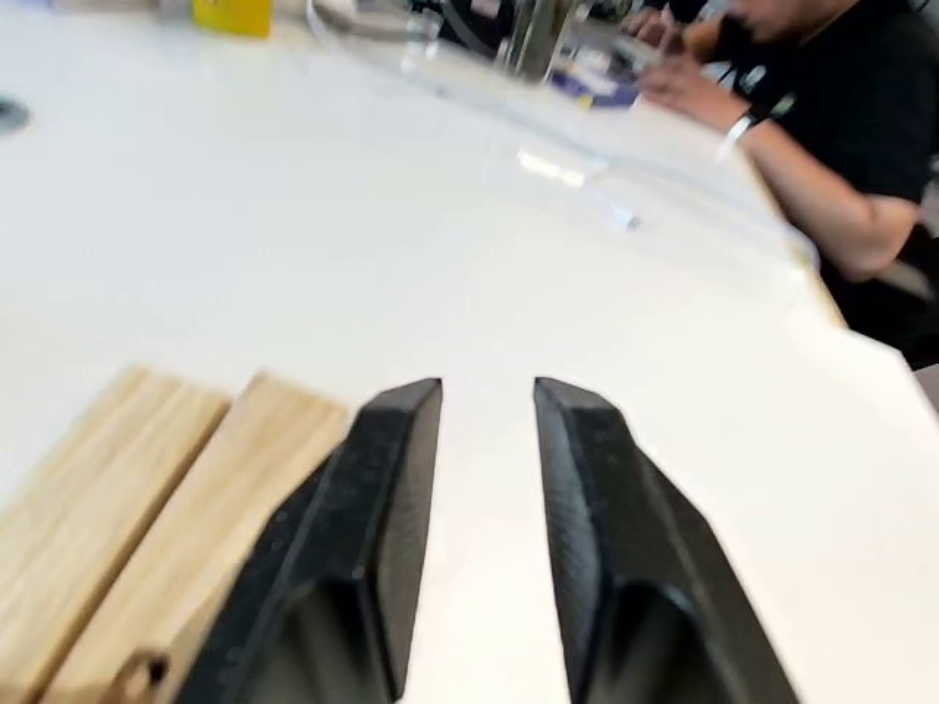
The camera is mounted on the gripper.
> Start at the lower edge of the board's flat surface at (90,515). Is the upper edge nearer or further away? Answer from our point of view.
Further away
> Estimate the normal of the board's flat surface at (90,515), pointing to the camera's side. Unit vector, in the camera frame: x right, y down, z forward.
(0.16, -0.67, -0.72)
